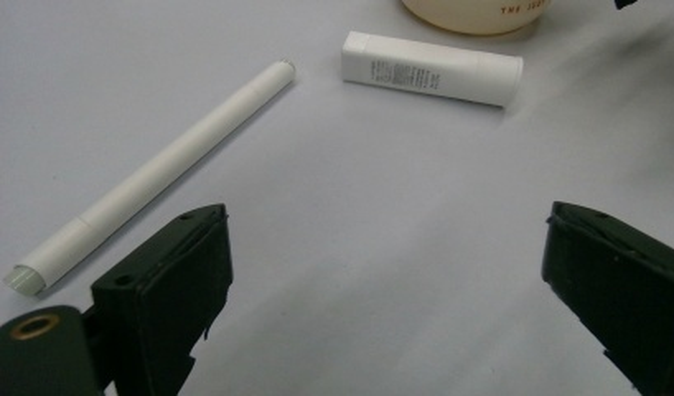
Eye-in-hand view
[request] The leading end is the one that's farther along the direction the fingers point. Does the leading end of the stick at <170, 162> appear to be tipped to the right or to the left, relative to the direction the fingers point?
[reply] To the right.
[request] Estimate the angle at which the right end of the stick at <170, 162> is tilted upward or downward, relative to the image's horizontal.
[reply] 39° upward.
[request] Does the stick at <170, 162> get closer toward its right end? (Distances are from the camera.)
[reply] No.
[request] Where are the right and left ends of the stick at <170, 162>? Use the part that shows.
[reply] <291, 63> and <15, 290>
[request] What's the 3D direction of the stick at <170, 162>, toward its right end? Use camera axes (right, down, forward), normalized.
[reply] [0.57, -0.69, 0.45]
